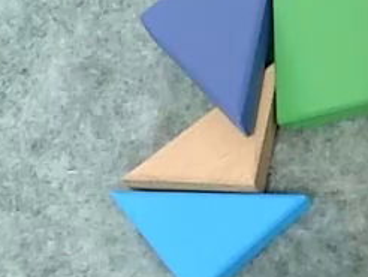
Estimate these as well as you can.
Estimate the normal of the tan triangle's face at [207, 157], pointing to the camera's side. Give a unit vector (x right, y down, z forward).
[-0.46, -0.49, -0.74]
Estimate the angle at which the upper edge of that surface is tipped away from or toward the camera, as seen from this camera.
Away from the camera by 31°.
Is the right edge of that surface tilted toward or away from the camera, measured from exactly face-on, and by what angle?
Toward the camera by 29°.
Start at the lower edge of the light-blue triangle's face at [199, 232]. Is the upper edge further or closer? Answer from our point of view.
Further.
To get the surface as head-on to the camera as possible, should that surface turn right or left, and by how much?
Turn it right by 21°.
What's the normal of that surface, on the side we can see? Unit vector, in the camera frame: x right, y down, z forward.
[-0.36, -0.37, -0.86]
